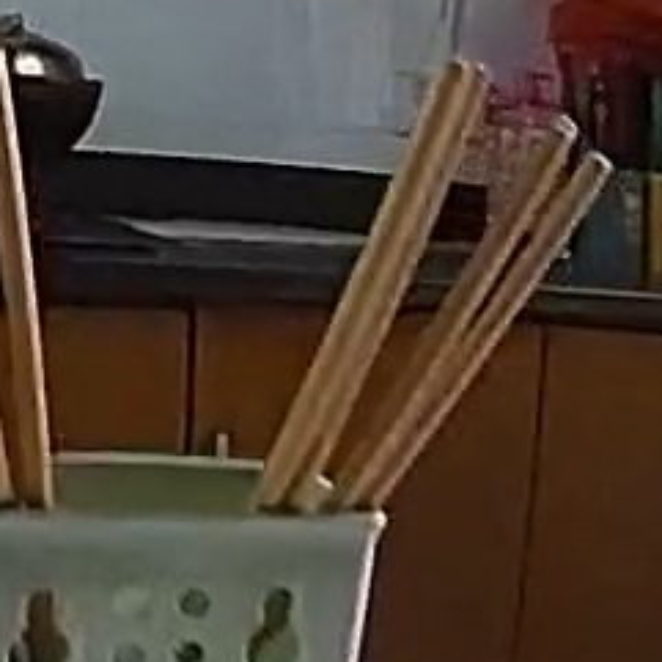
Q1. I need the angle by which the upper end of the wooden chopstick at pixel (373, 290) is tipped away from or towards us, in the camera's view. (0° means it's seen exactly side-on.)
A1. 7 degrees towards

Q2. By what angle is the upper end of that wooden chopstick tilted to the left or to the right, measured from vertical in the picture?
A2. 24 degrees right

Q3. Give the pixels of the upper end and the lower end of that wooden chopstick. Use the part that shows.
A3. (469, 63) and (267, 514)

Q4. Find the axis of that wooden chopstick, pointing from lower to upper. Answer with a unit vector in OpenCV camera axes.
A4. [0.44, -0.88, -0.16]

